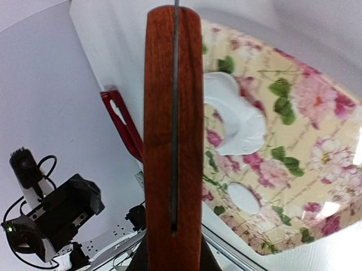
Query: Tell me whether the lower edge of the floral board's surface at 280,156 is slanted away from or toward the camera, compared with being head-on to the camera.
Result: Away.
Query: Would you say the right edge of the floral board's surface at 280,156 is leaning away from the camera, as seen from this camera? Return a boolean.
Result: False
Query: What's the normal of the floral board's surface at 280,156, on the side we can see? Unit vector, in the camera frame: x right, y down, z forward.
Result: x=-0.76, y=0.50, z=-0.41
